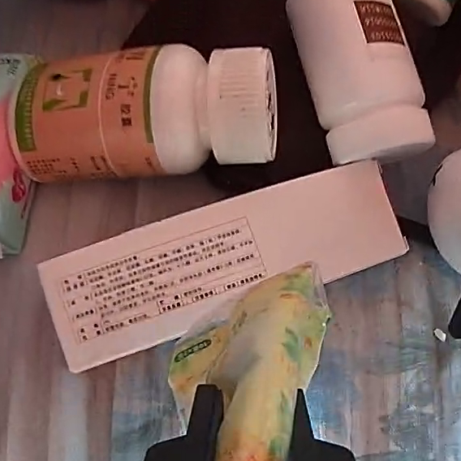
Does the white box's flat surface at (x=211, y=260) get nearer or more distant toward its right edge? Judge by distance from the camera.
More distant
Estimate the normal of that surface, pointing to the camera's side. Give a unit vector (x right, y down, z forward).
(0.18, -0.14, -0.97)
